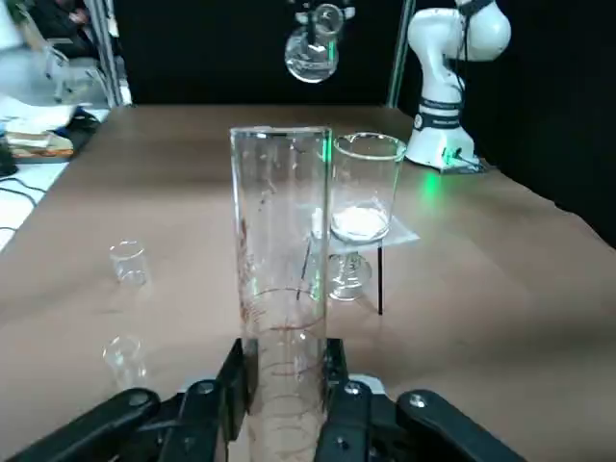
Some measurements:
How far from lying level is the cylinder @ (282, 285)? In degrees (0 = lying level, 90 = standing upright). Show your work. Ends: upper (281, 126); lower (283, 461)
Axis, lower to upper (right, down, forward): (0.01, -0.97, -0.25)
Up: (0.06, -0.84, -0.53)
Result: 72°.
